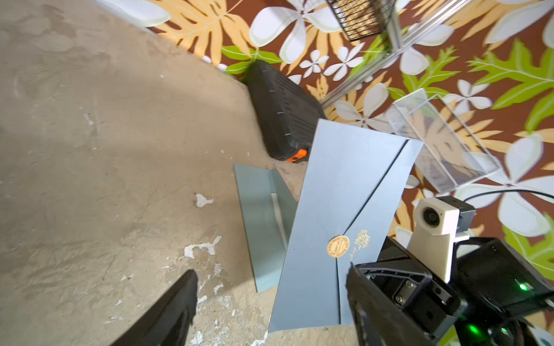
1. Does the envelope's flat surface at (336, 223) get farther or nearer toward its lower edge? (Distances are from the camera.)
Farther.
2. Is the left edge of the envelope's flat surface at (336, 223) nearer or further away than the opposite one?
Nearer.
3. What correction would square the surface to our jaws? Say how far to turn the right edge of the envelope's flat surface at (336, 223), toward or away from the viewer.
Turn it 11° toward the viewer.
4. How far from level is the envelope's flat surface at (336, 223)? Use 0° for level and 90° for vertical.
59°.
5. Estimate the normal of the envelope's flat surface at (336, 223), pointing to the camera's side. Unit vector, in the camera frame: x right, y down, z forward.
(0.20, 0.32, -0.92)
